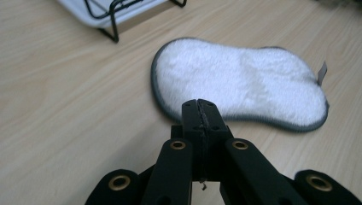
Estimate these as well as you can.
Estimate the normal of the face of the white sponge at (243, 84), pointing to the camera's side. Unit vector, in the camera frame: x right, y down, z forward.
[0.14, -0.43, -0.89]
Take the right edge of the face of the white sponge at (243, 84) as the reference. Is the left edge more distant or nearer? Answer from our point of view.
Nearer.
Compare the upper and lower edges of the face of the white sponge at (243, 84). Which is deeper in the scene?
Upper.
